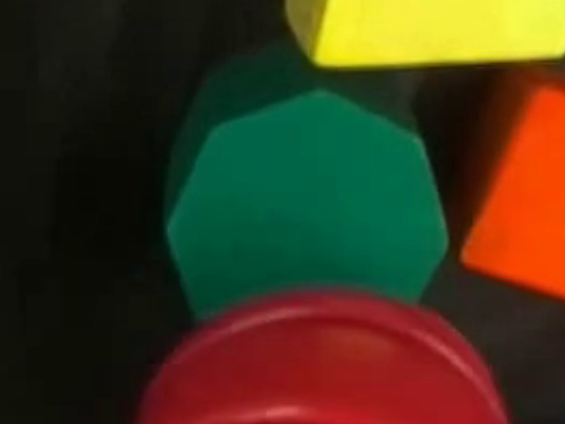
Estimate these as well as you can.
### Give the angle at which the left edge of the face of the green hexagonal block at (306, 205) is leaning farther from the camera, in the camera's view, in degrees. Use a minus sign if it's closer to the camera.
-4

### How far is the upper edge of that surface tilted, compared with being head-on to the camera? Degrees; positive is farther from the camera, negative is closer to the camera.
-17

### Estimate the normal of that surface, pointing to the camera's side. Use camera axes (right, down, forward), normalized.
[0.05, 0.30, -0.95]

